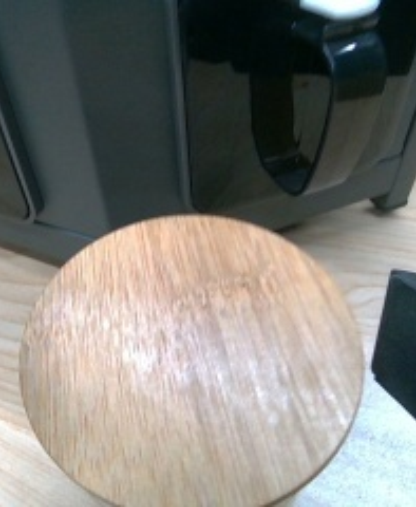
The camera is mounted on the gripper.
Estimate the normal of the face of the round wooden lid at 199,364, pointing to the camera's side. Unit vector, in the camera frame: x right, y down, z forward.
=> (-0.02, -0.64, -0.77)
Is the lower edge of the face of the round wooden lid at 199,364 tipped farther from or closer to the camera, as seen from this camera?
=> Closer
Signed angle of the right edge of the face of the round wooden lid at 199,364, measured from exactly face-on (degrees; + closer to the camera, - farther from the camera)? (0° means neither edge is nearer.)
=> 1
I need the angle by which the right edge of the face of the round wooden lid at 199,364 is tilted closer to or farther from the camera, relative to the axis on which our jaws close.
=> Closer by 9°
